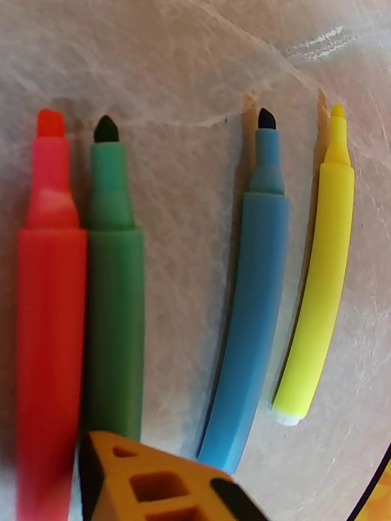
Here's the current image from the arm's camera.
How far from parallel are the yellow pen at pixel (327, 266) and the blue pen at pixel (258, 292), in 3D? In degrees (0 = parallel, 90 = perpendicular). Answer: 6°.
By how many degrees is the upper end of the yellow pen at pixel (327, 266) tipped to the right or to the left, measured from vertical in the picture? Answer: 9° to the right.
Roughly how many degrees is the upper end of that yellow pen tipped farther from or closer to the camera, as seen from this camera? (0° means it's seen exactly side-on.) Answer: 3° farther from the camera.
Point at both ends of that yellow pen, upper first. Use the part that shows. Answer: (333, 103) and (284, 424)
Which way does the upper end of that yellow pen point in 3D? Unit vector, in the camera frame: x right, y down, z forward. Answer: x=0.18, y=-0.98, z=0.00
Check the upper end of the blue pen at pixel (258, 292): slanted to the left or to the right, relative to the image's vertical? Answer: To the right.
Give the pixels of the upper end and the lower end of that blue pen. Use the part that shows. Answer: (265, 109) and (213, 470)
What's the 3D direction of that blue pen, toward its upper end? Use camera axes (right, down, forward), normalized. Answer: x=0.10, y=-0.99, z=-0.06
